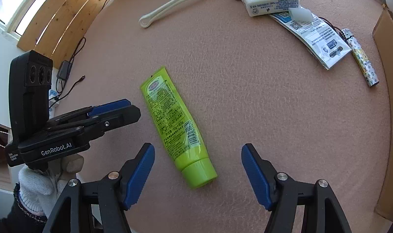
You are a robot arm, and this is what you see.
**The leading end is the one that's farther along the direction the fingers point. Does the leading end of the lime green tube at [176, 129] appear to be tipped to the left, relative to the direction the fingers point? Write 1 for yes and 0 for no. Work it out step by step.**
Ends: upper [152, 71]; lower [203, 185]
Axis, lower to upper (right, down, forward): (-0.43, -0.77, 0.47)
Fingers: (0.00, -0.32, 0.95)
Result: 1

